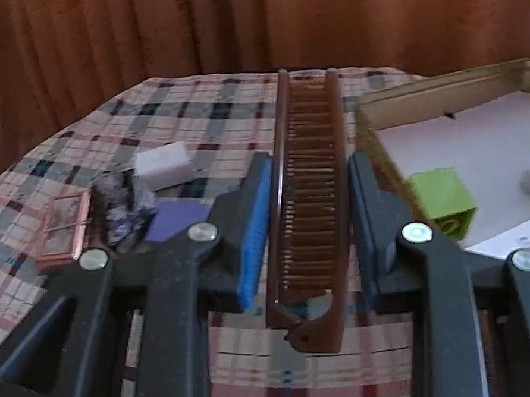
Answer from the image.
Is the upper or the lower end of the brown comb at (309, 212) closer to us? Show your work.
Ends: upper (312, 69); lower (305, 352)
Axis, lower to upper (right, down, forward): x=0.08, y=-0.95, z=0.31
Result: The lower end.
